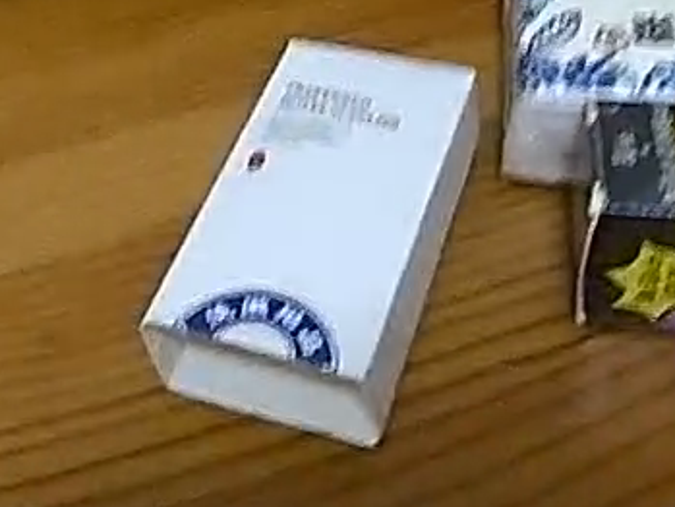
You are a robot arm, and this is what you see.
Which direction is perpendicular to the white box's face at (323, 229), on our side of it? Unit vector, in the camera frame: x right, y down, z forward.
x=-0.01, y=-0.64, z=-0.77
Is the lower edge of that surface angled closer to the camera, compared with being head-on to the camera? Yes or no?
yes
